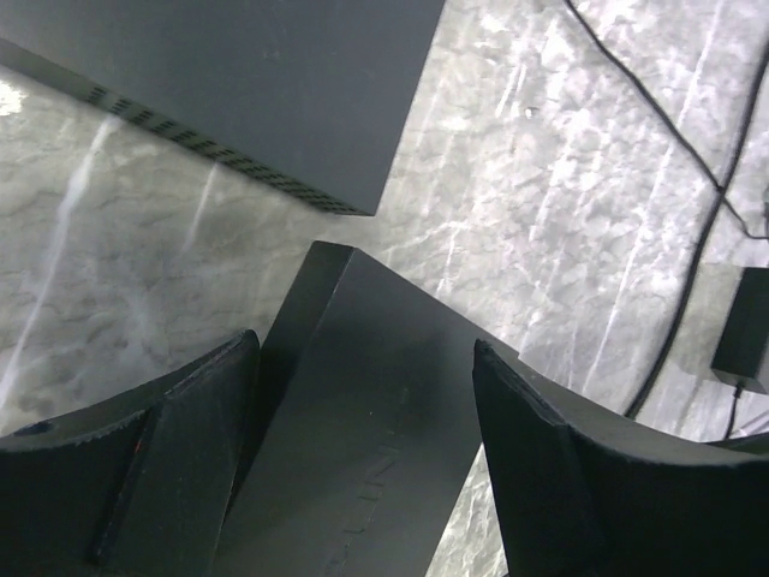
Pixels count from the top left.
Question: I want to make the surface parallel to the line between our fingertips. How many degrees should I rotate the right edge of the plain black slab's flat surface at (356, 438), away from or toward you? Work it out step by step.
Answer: Normal (right, down, forward): [0.61, 0.18, -0.77]
Line between the fingertips: [1.00, 0.01, 0.00]
Result: Turn it 38 deg toward me

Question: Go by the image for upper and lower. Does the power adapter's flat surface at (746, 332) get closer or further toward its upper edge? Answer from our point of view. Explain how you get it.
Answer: Normal (right, down, forward): [-0.75, -0.36, -0.56]
Result: Further

